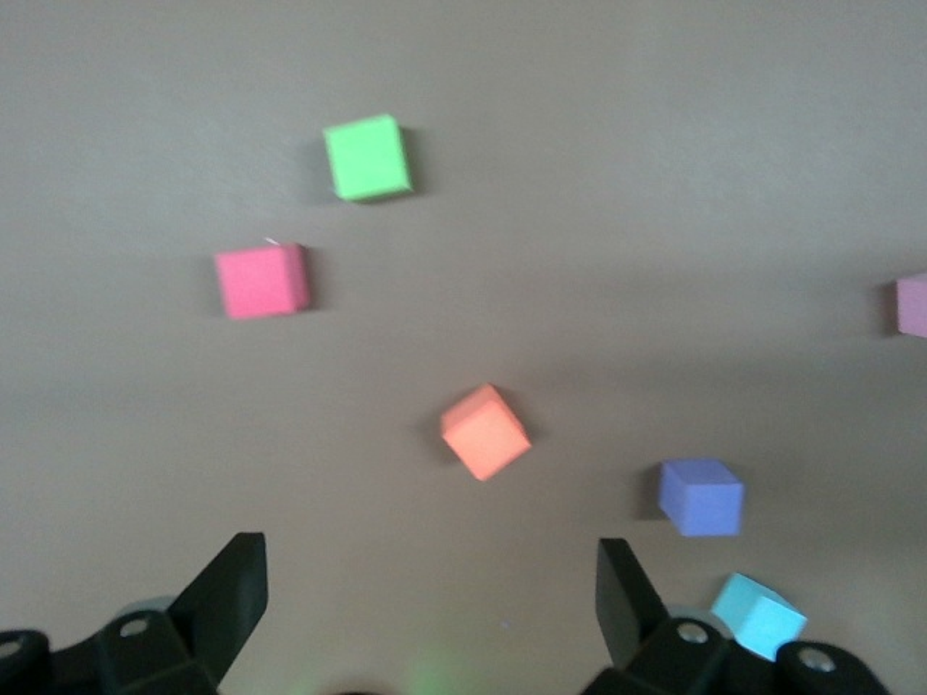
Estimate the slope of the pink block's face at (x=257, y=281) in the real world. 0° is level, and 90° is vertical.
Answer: 3 degrees
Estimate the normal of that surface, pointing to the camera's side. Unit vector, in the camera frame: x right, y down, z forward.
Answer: (-0.01, 0.19, -0.98)
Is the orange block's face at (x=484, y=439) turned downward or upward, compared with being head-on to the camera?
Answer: down
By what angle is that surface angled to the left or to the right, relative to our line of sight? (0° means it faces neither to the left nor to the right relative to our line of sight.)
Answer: 5 degrees right
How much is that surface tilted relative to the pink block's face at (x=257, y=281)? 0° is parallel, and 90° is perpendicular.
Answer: 3 degrees
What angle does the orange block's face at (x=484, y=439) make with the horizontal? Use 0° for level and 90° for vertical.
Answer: 1 degree
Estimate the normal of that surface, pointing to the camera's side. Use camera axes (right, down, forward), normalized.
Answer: (0.04, 0.21, -0.98)
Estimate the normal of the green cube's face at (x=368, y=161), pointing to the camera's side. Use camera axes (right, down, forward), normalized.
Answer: (0.03, 0.23, -0.97)
